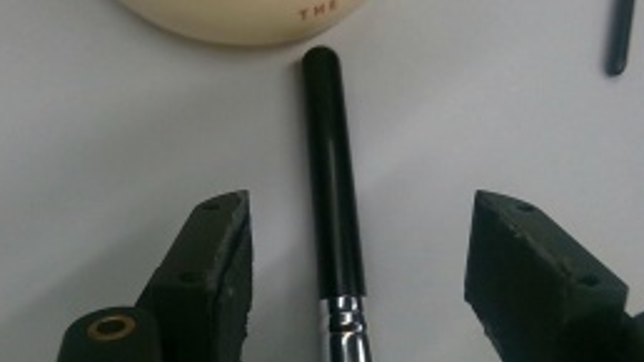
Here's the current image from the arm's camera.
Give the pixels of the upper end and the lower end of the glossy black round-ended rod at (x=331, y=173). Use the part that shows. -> (x=321, y=47) and (x=342, y=297)
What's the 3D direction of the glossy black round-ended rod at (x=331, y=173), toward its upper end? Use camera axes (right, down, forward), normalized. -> x=-0.07, y=-0.94, z=0.33
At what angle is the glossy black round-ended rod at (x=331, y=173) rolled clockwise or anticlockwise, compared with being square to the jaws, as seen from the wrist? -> Anticlockwise by 5 deg.
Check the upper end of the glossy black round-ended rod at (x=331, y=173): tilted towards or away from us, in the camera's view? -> Away.
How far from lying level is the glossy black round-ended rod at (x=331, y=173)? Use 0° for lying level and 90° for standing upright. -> 2 deg.
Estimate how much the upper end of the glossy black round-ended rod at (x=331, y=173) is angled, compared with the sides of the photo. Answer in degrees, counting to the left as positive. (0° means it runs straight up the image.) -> 5
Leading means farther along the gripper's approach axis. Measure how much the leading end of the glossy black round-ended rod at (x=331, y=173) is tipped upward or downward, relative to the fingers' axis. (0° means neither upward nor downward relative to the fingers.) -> Up by 55 deg.
